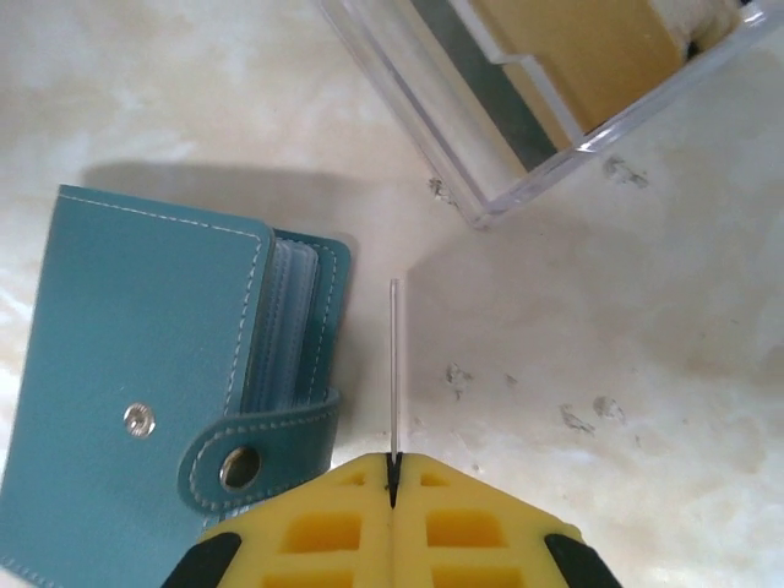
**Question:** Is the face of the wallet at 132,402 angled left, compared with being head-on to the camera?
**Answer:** Yes

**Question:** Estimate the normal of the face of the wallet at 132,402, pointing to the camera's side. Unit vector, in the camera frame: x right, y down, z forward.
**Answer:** (-0.33, -0.03, -0.94)

